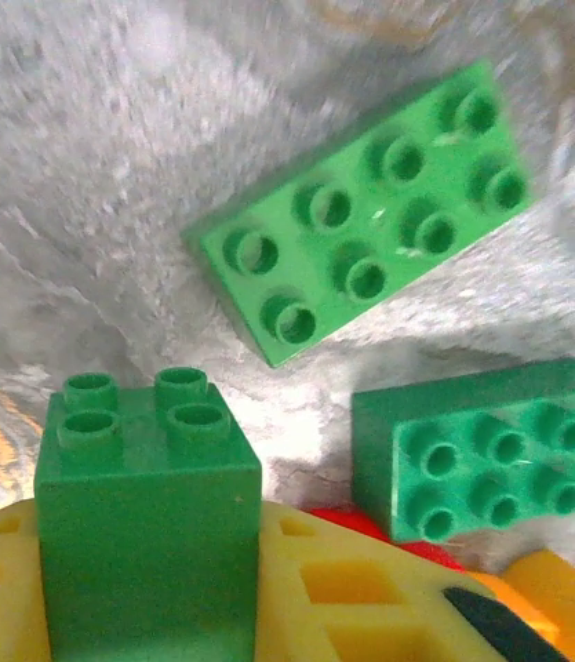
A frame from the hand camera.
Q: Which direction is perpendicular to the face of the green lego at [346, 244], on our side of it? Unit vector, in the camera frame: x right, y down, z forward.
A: [0.36, 0.26, -0.90]
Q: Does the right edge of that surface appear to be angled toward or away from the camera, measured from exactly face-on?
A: away
